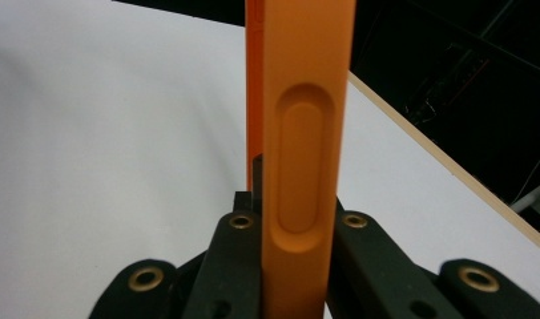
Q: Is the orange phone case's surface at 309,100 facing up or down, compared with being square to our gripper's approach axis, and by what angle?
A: down by 6 degrees
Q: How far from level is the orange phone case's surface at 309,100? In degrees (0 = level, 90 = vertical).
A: 75 degrees
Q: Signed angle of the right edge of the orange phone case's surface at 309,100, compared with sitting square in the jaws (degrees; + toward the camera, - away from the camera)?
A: 3
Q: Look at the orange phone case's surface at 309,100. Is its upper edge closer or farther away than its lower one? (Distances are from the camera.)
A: closer
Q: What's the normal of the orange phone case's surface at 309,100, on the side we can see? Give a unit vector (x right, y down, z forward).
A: x=-0.01, y=0.40, z=-0.92
